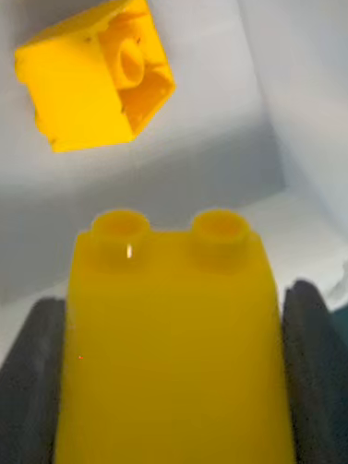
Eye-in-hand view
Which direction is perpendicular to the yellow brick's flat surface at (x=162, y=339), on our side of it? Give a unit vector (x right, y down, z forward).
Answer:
x=0.00, y=-0.25, z=-0.97
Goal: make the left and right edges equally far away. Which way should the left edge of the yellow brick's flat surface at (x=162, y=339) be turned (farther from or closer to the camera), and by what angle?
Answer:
Turn it 1° closer to the camera.
